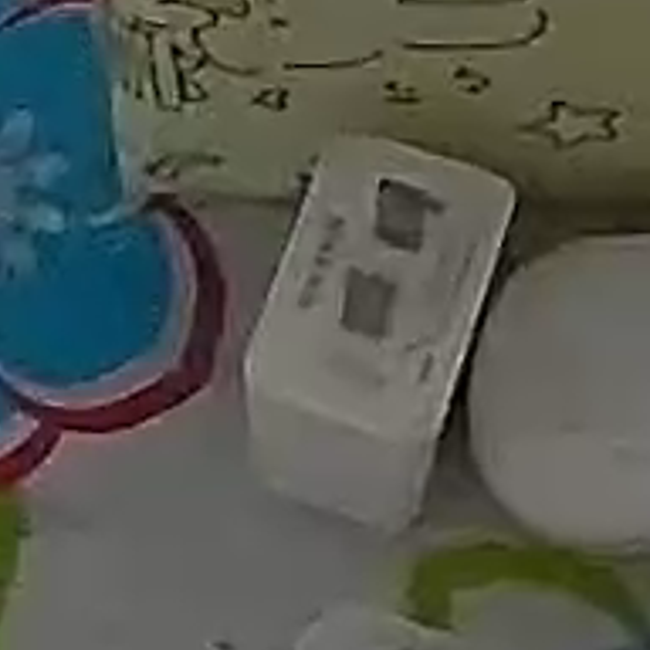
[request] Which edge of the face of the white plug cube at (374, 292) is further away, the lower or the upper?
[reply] The upper edge
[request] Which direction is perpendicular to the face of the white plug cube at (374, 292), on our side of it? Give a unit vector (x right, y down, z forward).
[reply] (0.03, -0.36, -0.93)
